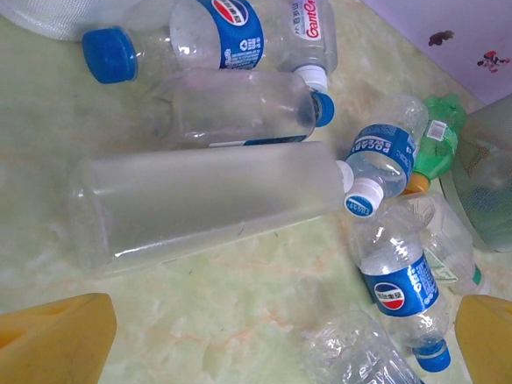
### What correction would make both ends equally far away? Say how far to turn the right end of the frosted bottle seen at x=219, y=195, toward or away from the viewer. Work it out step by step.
Ends: right x=349, y=170; left x=71, y=224
Axis, left to right (right, down, forward): x=0.77, y=-0.16, z=0.62
Result: turn it toward the viewer by 38°

